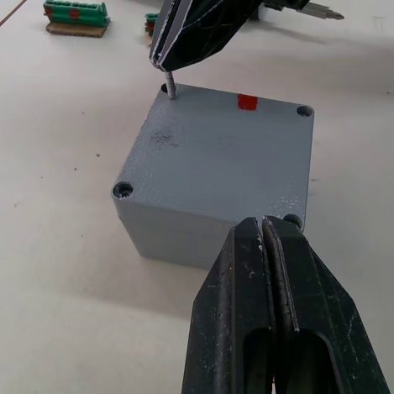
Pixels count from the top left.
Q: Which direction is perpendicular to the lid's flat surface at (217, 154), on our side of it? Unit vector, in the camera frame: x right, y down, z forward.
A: x=-0.03, y=-0.54, z=-0.84
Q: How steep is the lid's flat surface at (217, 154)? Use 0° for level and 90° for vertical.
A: 1°.
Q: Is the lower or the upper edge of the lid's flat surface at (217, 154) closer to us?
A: The lower edge.
